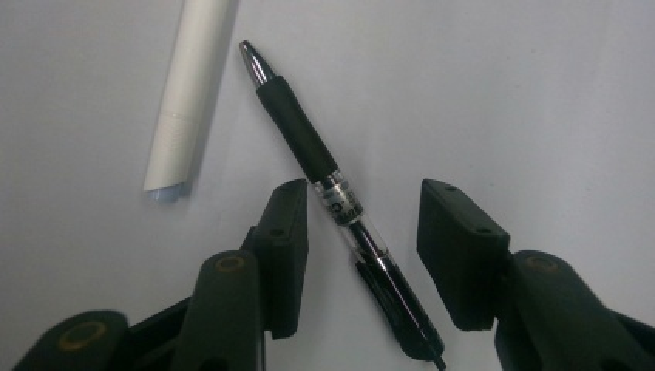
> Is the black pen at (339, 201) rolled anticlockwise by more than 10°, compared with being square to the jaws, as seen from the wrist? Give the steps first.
Ends: upper (243, 41); lower (440, 370)
Axis, lower to upper (right, down, forward): [-0.51, -0.84, -0.17]
Fingers: [0.00, -0.31, 0.95]
Result: Yes
